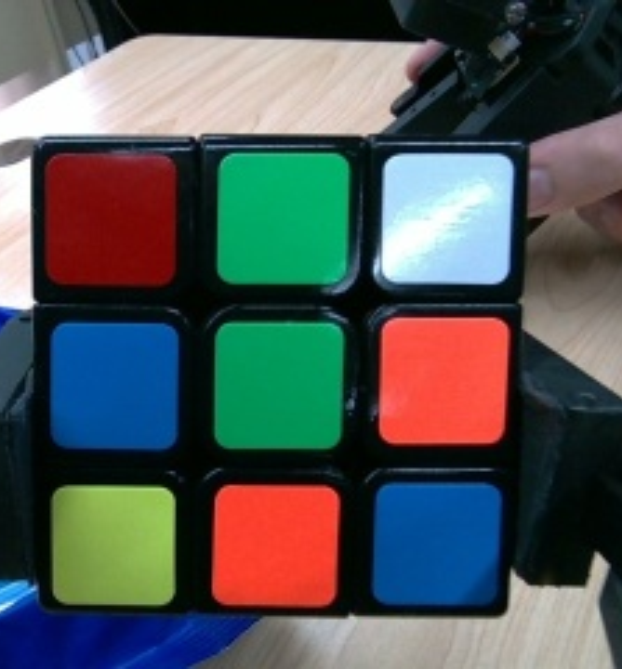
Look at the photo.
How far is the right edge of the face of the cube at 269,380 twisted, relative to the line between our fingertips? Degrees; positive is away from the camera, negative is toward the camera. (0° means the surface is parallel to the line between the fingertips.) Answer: -2
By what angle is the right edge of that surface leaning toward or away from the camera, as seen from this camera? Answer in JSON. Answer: {"direction": "away", "degrees": 5}
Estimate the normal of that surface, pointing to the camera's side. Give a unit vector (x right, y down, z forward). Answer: [0.16, 0.04, -0.99]
